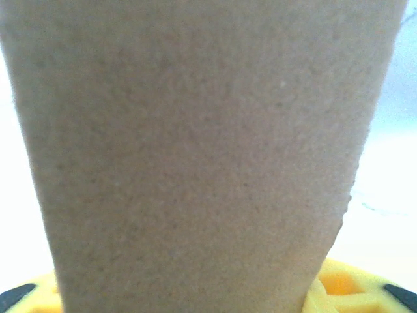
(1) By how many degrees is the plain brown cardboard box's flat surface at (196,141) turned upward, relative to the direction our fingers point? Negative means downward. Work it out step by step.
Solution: Normal (right, down, forward): x=0.24, y=0.28, z=-0.93
Fingers: x=0.01, y=-0.41, z=0.91
Result: 8
